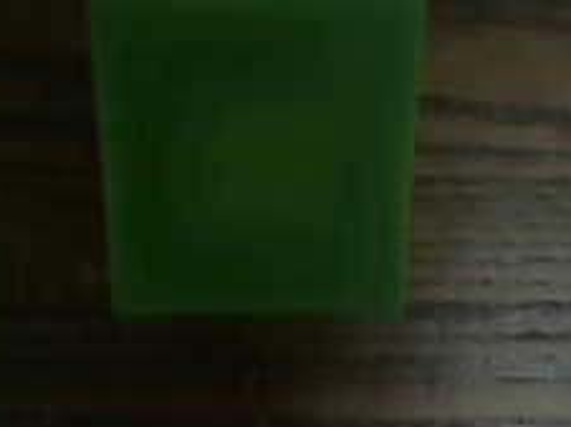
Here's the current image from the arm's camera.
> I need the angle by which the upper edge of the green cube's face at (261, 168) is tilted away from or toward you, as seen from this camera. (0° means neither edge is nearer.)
Toward by 6 deg.
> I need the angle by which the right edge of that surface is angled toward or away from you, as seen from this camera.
Away by 1 deg.
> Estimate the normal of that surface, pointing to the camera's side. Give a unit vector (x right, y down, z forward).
[0.04, 0.16, -0.99]
